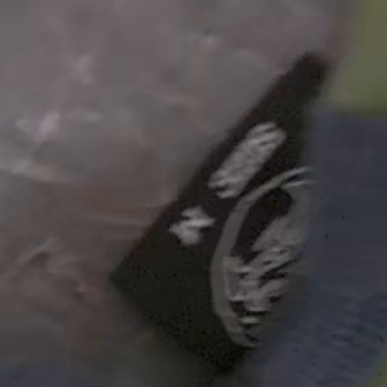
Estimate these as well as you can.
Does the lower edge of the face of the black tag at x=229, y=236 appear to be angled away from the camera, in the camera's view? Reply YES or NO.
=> YES
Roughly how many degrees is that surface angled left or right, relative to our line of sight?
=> Right by 9°
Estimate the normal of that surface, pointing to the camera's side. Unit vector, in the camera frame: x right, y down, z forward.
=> (0.10, 0.15, -0.98)
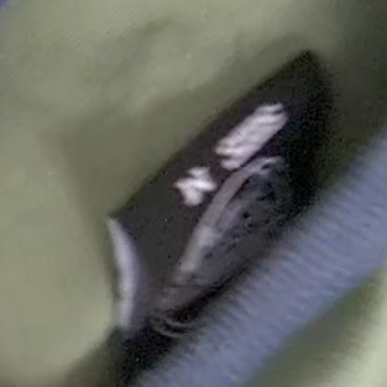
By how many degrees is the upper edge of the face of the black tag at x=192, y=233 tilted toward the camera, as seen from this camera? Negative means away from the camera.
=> -3
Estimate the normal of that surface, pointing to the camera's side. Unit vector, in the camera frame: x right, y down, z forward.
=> (0.35, -0.09, -0.93)
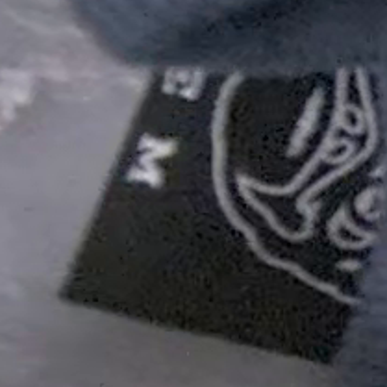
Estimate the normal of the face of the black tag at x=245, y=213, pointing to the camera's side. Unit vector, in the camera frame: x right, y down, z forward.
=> (-0.44, -0.09, -0.89)
